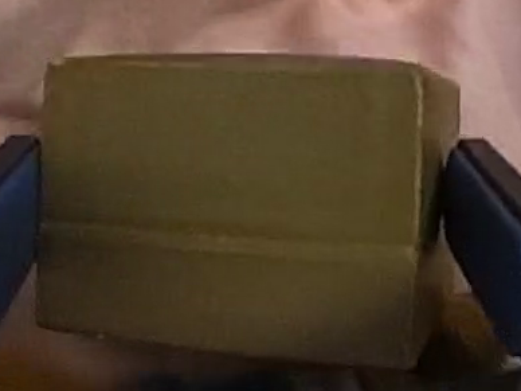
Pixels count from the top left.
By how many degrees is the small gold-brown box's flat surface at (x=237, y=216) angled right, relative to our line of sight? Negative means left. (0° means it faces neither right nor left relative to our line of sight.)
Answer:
-15
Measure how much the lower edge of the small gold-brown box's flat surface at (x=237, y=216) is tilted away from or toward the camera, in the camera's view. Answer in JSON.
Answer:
{"direction": "away", "degrees": 6}
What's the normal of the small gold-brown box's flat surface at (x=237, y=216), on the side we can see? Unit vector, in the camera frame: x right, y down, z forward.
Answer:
(-0.23, 0.09, -0.97)
